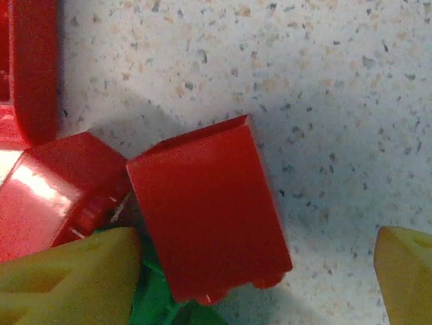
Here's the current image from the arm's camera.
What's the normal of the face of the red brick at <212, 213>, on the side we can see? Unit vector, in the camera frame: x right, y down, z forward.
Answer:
(-0.08, 0.22, -0.97)
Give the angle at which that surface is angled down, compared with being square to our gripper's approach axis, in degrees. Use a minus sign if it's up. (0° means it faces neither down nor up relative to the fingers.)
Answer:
-21
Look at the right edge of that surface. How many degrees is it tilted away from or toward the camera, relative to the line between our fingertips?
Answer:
Away by 2 degrees
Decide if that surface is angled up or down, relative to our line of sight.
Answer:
Down
